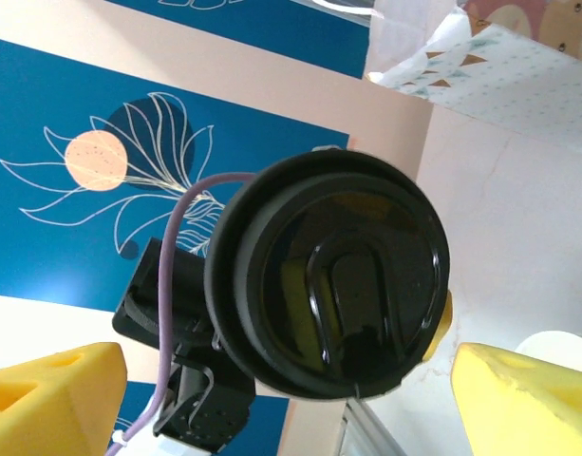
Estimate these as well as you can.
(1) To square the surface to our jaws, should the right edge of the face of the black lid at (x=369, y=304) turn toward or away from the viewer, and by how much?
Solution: Turn it toward the viewer by 16 deg.
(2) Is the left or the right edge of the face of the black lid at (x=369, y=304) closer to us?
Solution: Left.
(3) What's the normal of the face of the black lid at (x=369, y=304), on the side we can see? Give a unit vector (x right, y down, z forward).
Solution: [0.28, 0.05, -0.96]
